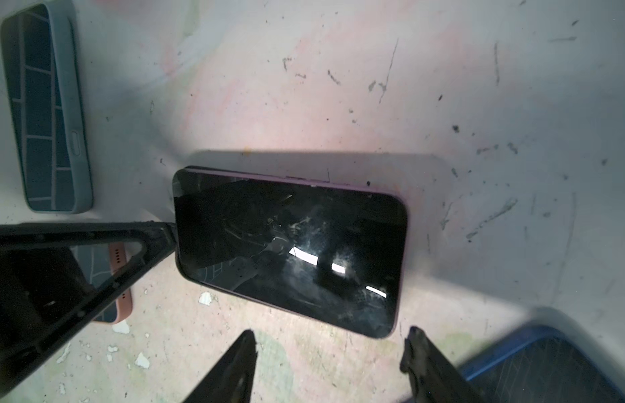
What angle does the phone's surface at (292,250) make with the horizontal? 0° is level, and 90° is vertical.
3°
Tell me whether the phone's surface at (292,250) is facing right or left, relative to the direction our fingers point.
Left
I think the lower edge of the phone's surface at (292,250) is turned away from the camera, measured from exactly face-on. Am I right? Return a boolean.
True
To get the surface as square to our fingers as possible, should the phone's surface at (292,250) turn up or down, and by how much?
Turn it 19° down
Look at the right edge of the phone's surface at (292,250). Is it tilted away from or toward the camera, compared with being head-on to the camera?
Toward
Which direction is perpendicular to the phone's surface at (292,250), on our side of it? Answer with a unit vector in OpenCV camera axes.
[-0.38, 0.09, -0.92]
